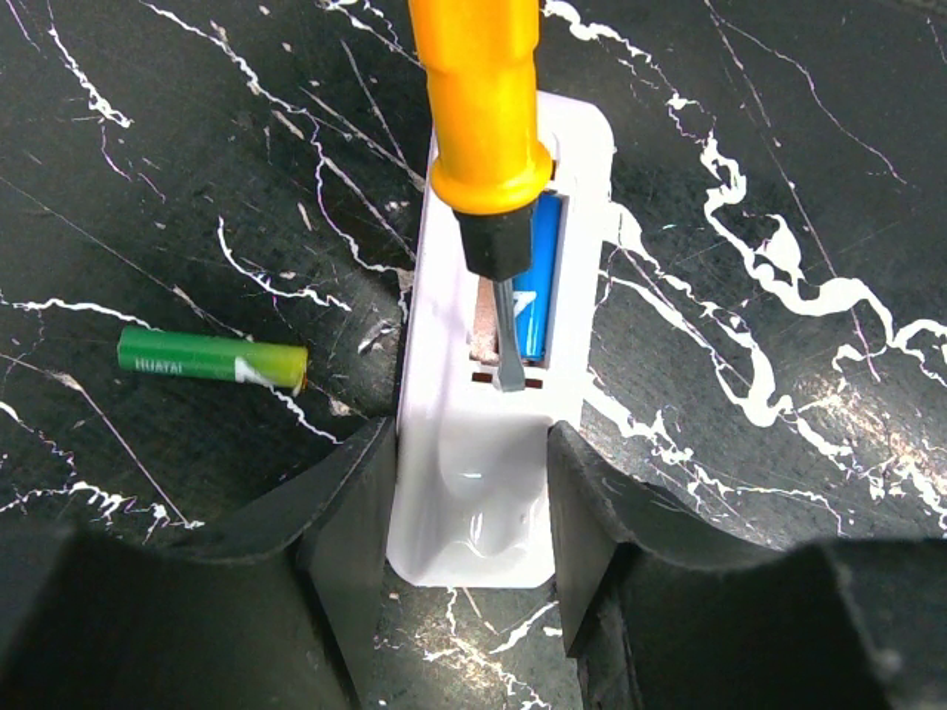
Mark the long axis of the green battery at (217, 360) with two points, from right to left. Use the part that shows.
(307, 370) and (116, 349)
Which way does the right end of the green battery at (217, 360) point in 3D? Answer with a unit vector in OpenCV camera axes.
x=0.97, y=0.12, z=0.22
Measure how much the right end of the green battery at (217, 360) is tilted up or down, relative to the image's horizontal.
down by 6°
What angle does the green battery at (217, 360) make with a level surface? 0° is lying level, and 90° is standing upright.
1°
